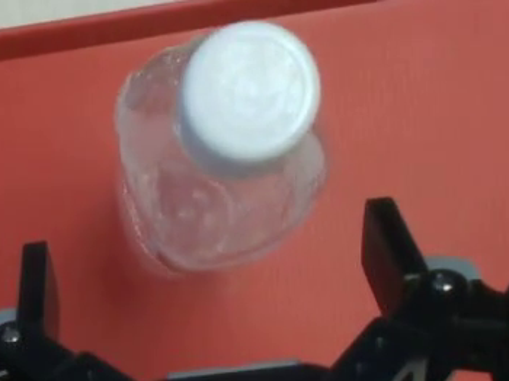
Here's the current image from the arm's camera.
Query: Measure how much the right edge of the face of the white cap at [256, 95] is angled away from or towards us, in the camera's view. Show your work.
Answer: Normal (right, down, forward): (0.11, -0.04, -0.99)
Result: 6 deg away from us
